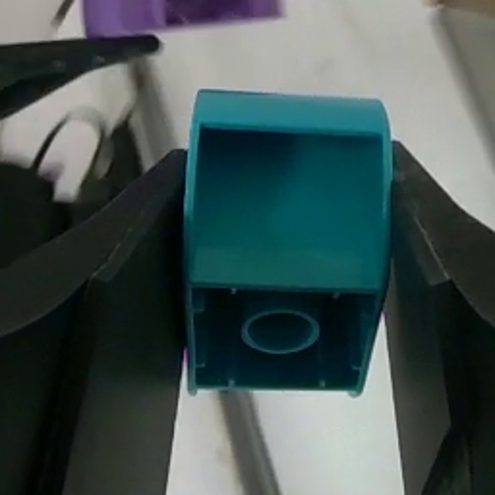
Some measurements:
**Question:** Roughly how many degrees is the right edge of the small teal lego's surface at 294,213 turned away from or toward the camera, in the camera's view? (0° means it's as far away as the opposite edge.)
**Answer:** toward the camera by 3 degrees

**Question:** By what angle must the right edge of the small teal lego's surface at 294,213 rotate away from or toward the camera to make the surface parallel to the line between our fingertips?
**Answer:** turn it away from the camera by 1 degree

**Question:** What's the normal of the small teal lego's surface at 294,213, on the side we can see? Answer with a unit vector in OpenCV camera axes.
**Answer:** x=-0.11, y=0.03, z=-0.99

